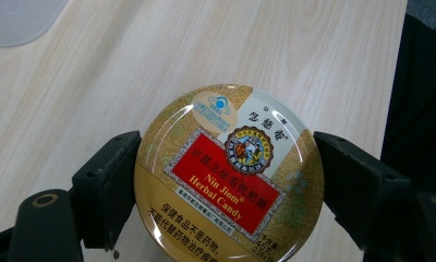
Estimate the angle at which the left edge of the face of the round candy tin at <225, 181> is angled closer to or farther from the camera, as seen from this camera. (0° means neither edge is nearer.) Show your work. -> Normal (right, down, forward): x=0.06, y=-0.12, z=-0.99
Result: closer by 5 degrees
